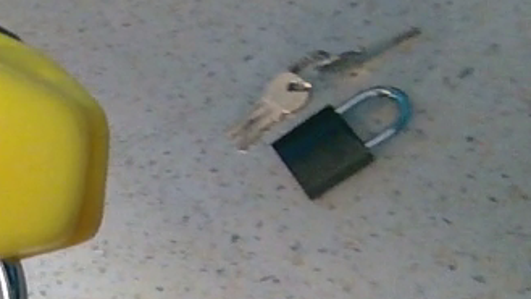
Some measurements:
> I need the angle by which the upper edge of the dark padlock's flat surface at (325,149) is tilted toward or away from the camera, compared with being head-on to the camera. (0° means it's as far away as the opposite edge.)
31 deg away from the camera
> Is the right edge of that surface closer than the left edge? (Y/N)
Y
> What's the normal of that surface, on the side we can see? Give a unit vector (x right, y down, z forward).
(-0.33, -0.49, -0.80)
